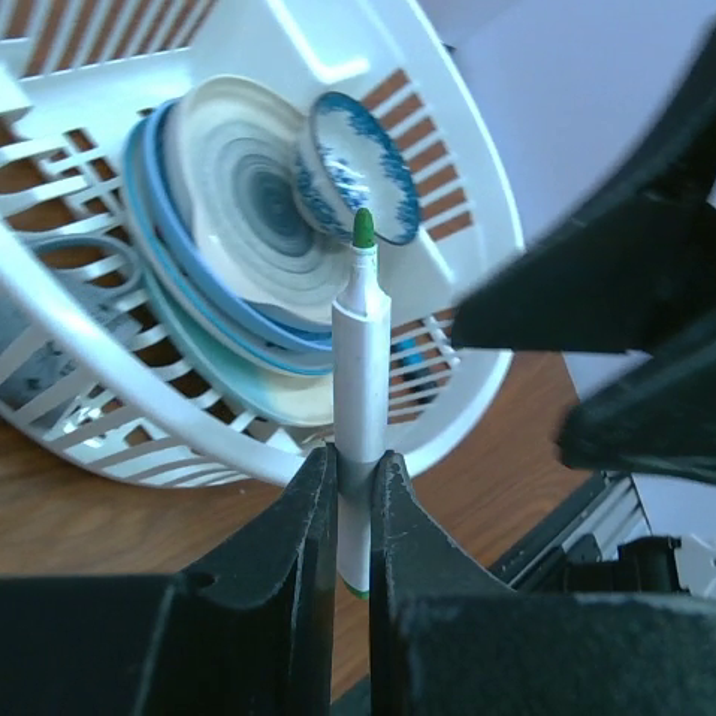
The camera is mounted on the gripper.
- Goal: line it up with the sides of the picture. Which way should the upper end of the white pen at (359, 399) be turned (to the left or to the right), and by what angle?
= Turn it 2 degrees left
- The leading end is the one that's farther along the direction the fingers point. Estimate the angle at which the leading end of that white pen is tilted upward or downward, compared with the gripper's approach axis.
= 71 degrees up
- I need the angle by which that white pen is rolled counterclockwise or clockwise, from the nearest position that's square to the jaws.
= 3 degrees CW
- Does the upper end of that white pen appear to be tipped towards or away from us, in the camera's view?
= Towards
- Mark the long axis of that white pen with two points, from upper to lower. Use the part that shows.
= (366, 208) and (352, 597)
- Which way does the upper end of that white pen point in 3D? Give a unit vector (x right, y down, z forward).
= (0.03, -0.88, -0.48)
